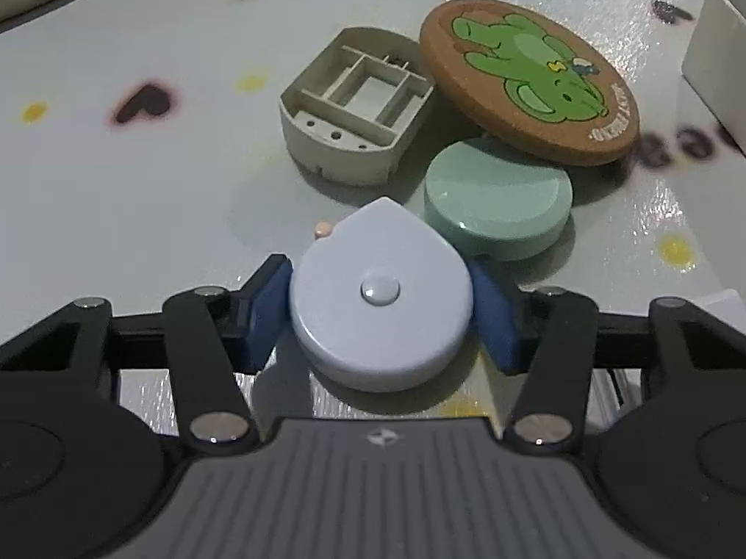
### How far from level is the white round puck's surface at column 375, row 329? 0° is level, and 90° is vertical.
2°

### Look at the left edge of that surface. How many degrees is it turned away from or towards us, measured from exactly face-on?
0°

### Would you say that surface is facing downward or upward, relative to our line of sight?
upward

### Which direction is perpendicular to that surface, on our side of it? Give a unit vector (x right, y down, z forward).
(0.00, -0.47, -0.88)

